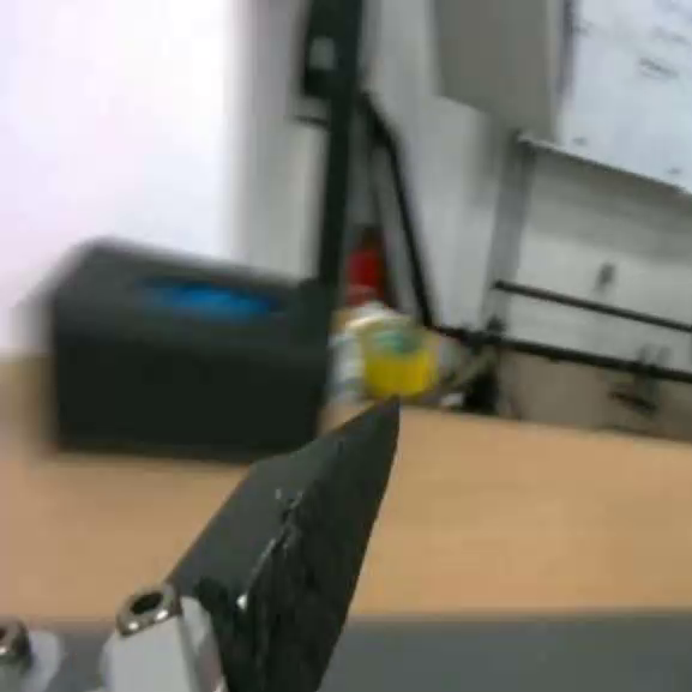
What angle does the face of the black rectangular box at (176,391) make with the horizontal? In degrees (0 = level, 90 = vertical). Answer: 89 degrees
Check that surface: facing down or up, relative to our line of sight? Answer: down
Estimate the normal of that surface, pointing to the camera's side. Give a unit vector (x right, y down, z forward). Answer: [0.03, 0.40, -0.92]
